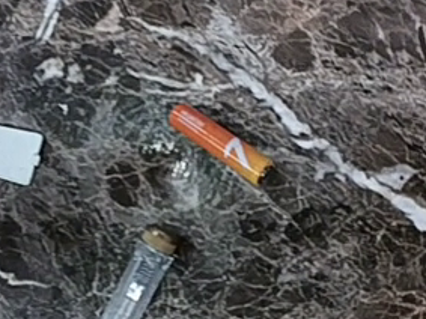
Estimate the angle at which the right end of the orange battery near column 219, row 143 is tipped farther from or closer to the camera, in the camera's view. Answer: closer by 26°
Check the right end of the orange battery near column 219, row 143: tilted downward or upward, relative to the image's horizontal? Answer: down
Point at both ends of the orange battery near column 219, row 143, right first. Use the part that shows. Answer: column 266, row 174 and column 171, row 111
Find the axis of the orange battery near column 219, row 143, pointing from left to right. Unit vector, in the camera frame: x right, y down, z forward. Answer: x=0.75, y=0.51, z=-0.42
